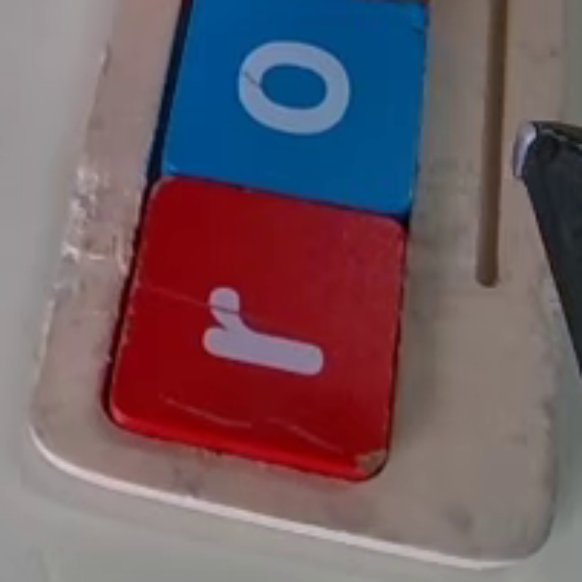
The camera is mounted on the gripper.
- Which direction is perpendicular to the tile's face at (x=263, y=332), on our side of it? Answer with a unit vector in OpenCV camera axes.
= [0.16, -0.30, -0.94]
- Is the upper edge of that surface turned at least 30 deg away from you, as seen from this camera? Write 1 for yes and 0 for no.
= 0
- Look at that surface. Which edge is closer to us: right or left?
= Left.
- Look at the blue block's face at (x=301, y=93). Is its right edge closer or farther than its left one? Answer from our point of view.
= Farther.
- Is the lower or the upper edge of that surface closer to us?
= Lower.
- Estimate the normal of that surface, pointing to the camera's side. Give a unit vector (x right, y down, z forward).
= [0.15, -0.32, -0.94]
